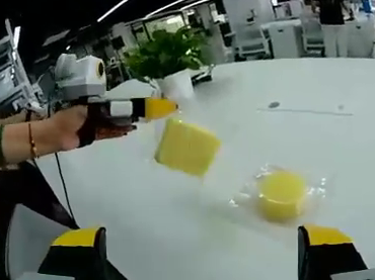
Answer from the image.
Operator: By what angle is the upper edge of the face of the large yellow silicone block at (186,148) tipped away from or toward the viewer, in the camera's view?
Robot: toward by 8 degrees
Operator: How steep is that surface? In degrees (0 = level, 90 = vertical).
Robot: 67 degrees
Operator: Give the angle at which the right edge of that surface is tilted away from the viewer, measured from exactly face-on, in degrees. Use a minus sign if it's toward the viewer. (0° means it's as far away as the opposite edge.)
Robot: 3
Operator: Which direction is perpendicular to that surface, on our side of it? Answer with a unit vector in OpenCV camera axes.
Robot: [0.05, 0.10, -0.99]
